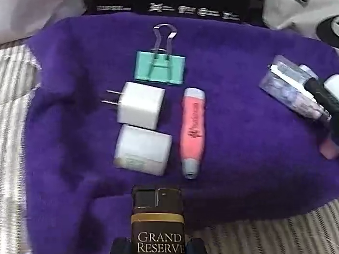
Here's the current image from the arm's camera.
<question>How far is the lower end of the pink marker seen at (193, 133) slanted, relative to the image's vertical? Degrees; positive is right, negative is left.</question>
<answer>-3</answer>
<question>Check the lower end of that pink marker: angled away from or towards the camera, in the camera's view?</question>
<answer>Towards the camera</answer>
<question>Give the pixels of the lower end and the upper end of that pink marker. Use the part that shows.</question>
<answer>(190, 178) and (195, 87)</answer>
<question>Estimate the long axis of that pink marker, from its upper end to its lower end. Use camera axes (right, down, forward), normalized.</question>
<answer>[-0.09, 0.74, -0.67]</answer>
